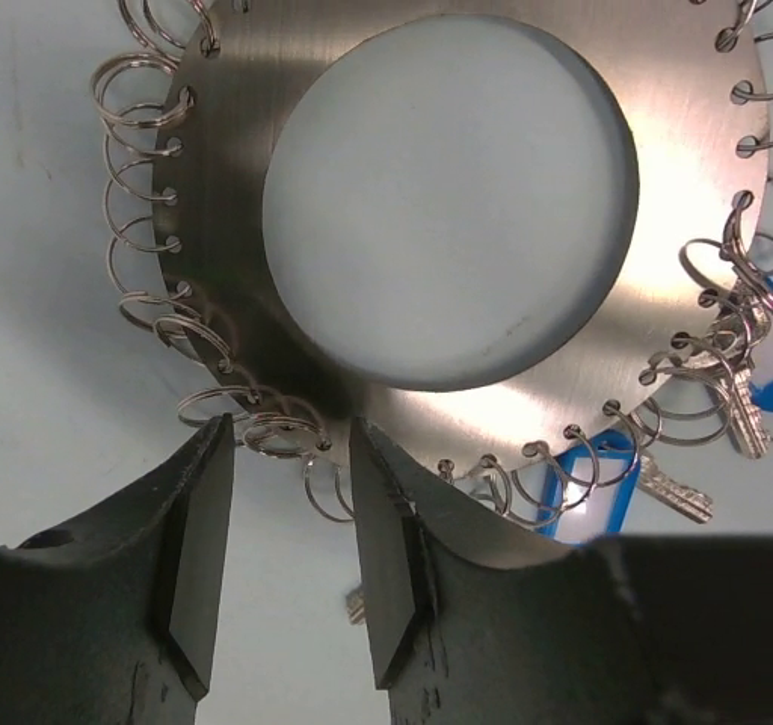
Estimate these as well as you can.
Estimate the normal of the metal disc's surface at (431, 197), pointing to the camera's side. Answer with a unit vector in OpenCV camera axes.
(0.06, 0.31, -0.95)

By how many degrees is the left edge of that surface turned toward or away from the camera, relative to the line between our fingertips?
Away by 4 degrees

